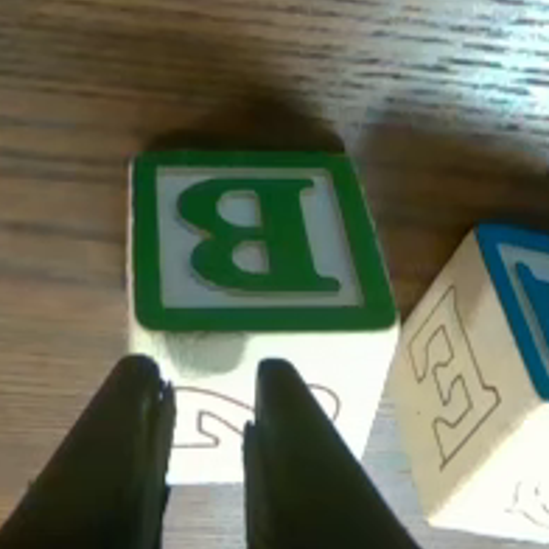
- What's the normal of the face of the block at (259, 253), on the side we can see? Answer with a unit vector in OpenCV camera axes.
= (0.11, -0.64, -0.76)
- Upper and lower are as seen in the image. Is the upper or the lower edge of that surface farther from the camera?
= Upper.
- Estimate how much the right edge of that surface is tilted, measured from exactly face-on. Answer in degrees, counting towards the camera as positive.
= -7
